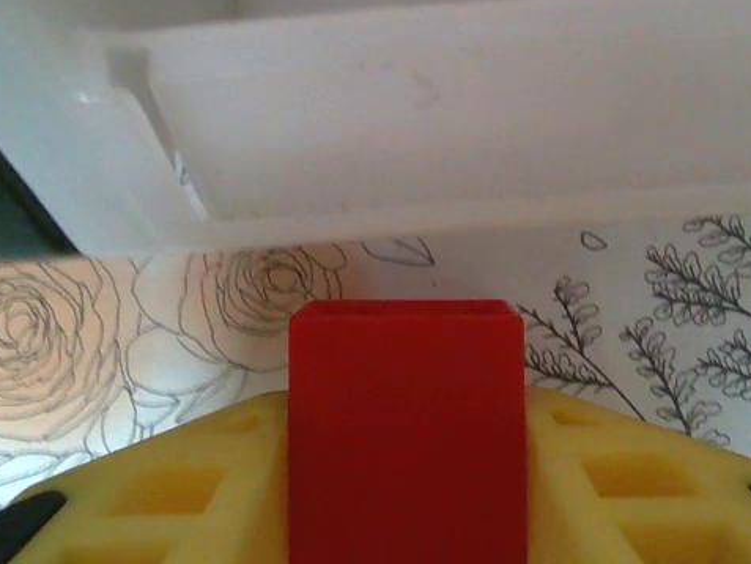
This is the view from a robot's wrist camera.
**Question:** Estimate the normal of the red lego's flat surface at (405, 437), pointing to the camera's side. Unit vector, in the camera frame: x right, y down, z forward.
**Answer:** (-0.08, 0.12, -0.99)

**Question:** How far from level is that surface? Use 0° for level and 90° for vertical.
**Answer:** 2°

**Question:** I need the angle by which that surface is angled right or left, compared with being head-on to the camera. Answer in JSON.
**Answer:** {"direction": "left", "degrees": 2}

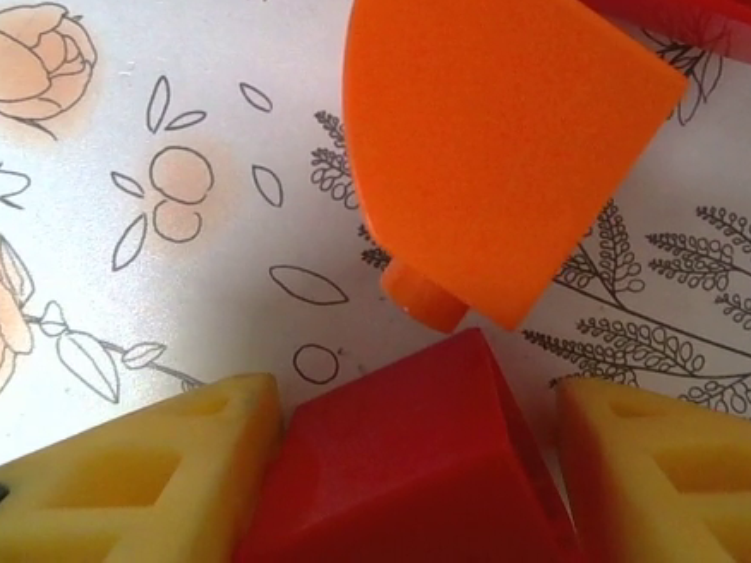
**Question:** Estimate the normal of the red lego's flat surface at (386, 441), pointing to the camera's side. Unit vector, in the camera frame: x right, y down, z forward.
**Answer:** (-0.43, -0.85, -0.30)

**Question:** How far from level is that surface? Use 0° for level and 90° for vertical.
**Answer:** 85°

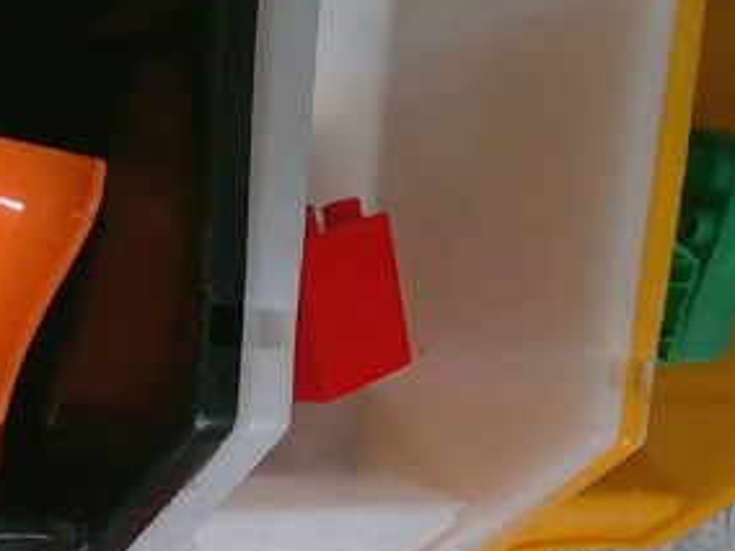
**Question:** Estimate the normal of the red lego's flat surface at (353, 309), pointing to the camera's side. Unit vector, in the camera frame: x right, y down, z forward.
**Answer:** (0.71, -0.03, -0.70)

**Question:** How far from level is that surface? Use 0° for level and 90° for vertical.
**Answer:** 2°

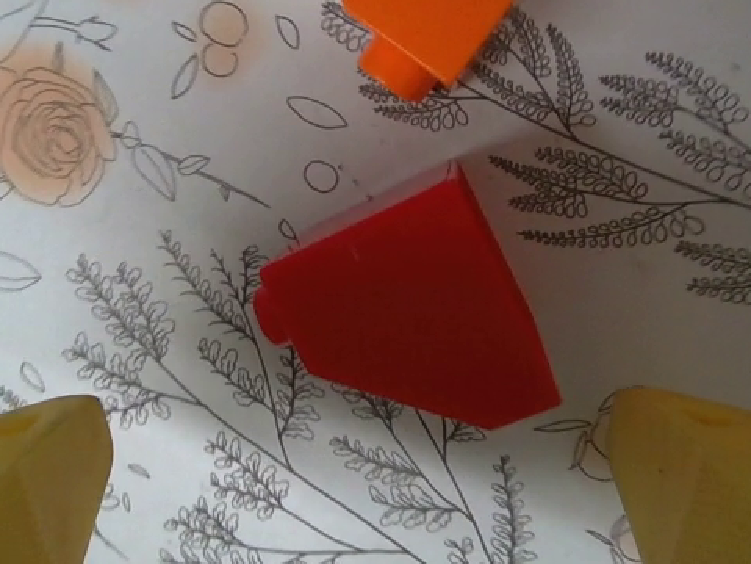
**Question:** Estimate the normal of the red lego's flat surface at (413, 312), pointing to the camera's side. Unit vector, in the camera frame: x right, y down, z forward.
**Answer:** (-0.11, 0.31, -0.94)

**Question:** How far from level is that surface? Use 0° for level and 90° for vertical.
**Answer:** 3°

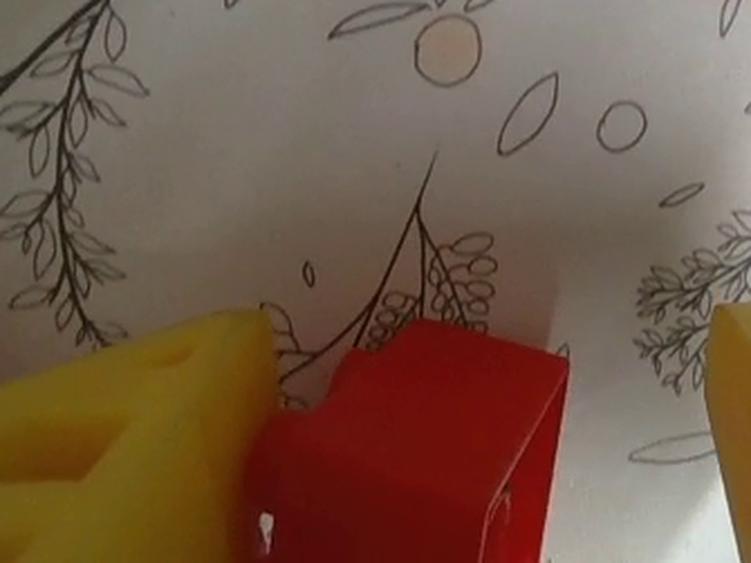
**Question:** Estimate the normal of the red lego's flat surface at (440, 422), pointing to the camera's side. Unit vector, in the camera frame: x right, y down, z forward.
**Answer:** (0.12, -0.92, -0.37)

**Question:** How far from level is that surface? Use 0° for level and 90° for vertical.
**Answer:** 90°

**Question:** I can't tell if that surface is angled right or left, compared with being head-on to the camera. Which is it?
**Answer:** Right

